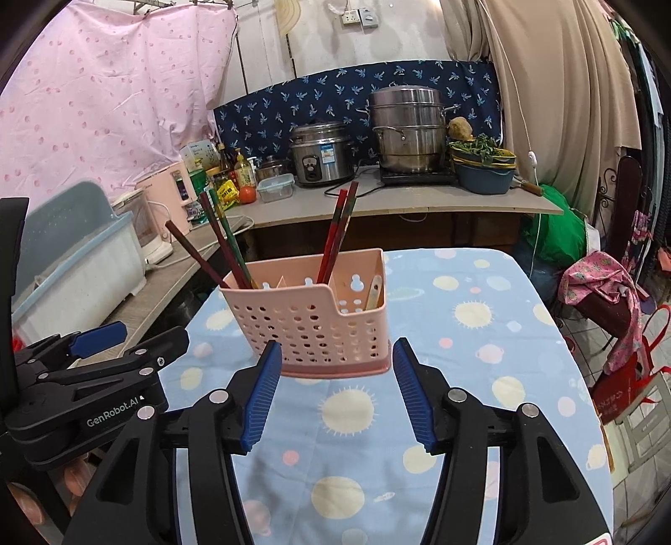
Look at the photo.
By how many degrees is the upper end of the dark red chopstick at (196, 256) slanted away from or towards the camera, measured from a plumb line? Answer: 0 deg
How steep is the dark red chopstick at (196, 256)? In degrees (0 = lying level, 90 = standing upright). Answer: 73 deg
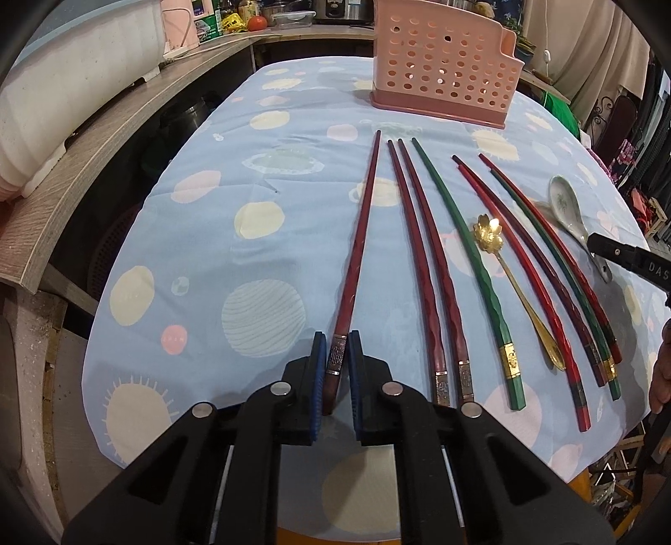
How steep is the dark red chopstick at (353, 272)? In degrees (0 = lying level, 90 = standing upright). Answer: 0 deg
